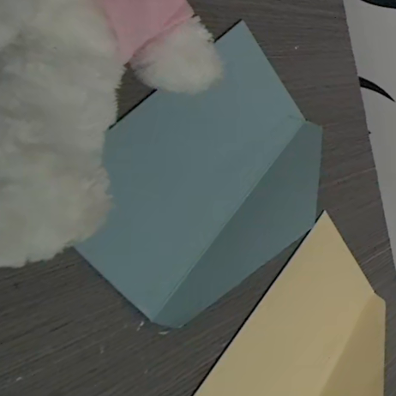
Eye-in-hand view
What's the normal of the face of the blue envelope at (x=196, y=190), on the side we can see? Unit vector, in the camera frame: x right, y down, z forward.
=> x=0.70, y=-0.15, z=-0.70
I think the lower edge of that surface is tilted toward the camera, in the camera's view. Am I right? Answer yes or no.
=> Yes.
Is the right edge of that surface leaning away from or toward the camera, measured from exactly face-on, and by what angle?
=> 45° away from the camera.
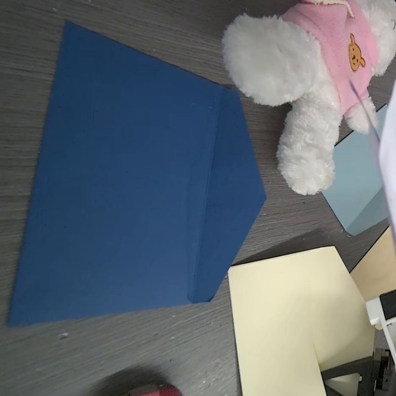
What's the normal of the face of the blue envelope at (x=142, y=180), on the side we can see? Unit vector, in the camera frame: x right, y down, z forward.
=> x=0.30, y=-0.03, z=-0.95
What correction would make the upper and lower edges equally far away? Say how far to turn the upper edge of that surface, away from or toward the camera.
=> Turn it 4° toward the camera.
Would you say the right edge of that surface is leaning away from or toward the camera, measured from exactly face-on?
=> Away from the camera.
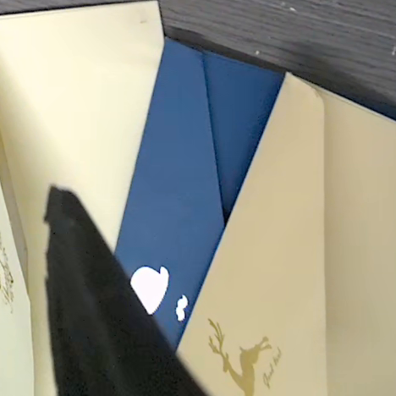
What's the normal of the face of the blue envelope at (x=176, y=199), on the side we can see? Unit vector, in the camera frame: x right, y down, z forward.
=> x=0.02, y=0.34, z=-0.94
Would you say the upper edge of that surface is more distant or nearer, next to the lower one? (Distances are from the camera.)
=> Nearer.
